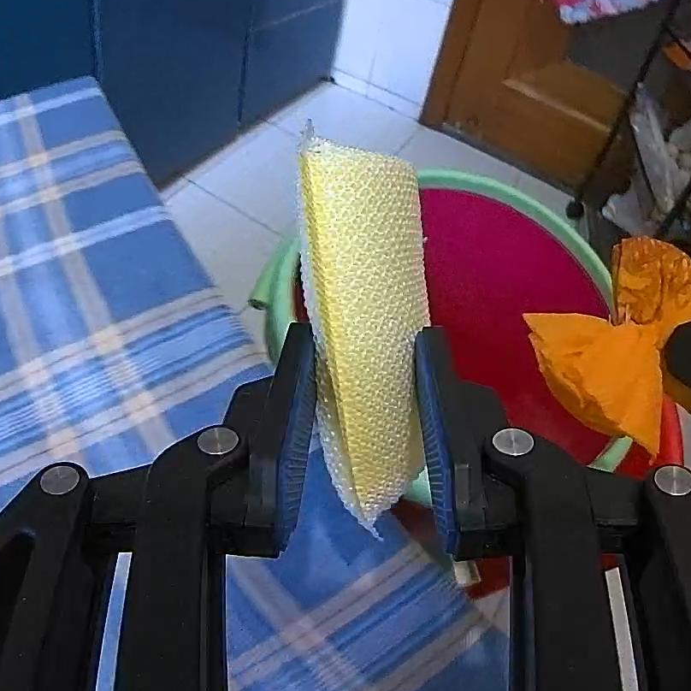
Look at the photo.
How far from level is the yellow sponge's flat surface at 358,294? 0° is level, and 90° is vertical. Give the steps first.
Normal (right, down, forward): [0.58, 0.09, -0.81]
Up: [0.15, -0.53, -0.84]
Result: 44 deg.
